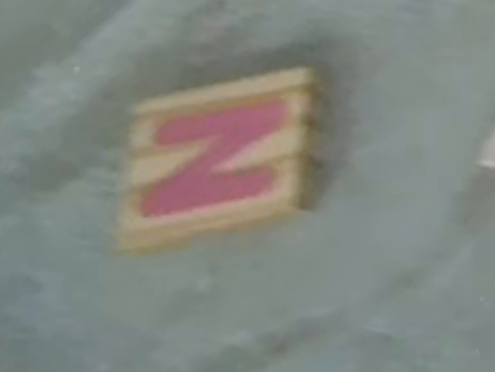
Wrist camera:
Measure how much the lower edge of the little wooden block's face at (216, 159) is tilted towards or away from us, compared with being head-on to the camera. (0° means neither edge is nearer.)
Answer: 8 degrees towards
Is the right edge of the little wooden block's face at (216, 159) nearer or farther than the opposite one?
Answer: Nearer
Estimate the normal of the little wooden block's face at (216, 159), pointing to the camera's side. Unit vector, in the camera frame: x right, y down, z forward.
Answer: (-0.29, -0.12, -0.95)
